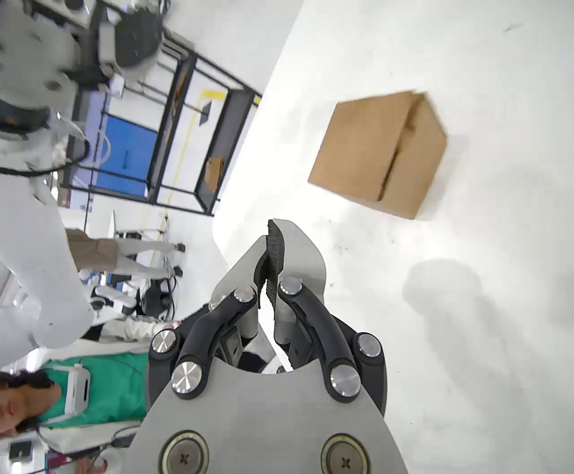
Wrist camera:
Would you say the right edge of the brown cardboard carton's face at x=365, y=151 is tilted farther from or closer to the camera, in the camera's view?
closer to the camera
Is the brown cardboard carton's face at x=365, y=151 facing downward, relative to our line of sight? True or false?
false
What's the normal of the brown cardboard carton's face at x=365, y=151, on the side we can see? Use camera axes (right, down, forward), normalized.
(-0.74, -0.10, -0.66)
